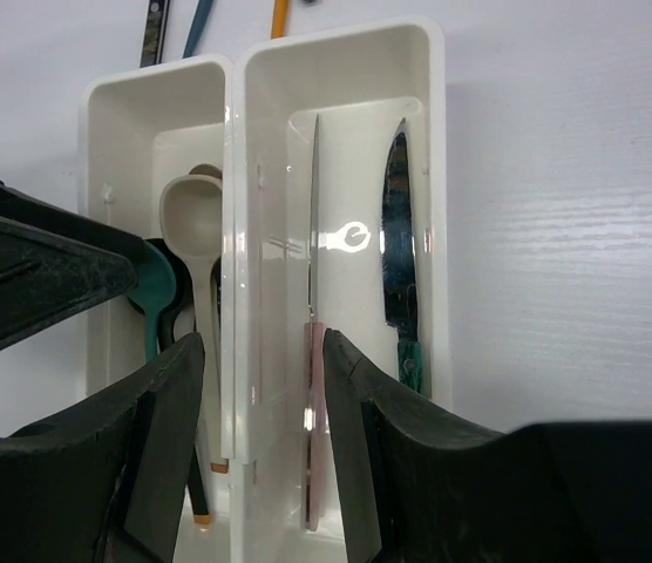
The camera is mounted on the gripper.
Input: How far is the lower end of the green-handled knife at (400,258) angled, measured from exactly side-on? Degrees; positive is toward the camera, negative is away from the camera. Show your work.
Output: Ends: lower (407,392); upper (391,121)
Axis, upper to lower (right, down, forward): [0.05, 1.00, -0.07]
Result: 7
